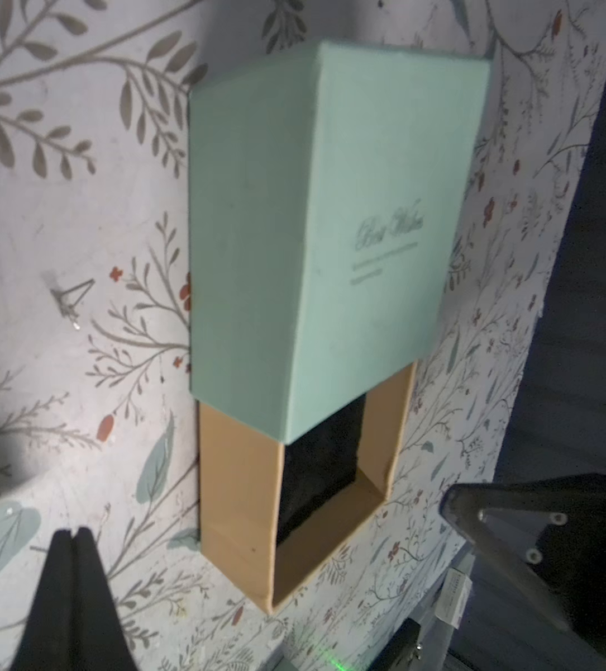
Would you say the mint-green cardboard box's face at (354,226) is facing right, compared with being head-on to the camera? Yes.
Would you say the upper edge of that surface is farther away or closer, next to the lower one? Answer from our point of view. Closer.
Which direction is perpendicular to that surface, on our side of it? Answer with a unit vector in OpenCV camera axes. [0.85, 0.25, -0.46]
